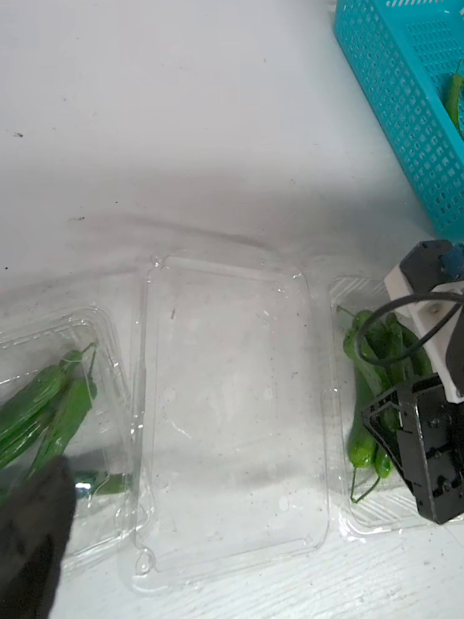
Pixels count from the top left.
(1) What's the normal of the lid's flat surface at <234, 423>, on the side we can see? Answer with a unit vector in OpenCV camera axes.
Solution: x=0.18, y=-0.22, z=-0.96
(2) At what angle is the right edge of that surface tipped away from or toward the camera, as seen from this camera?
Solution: Away from the camera by 11 degrees
